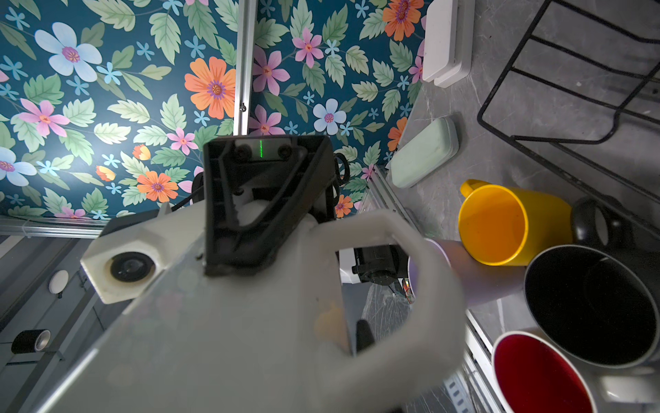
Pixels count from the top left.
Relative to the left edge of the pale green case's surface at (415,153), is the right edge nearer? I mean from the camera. Yes
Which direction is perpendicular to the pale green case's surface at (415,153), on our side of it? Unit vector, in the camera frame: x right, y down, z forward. [-0.94, -0.06, -0.33]
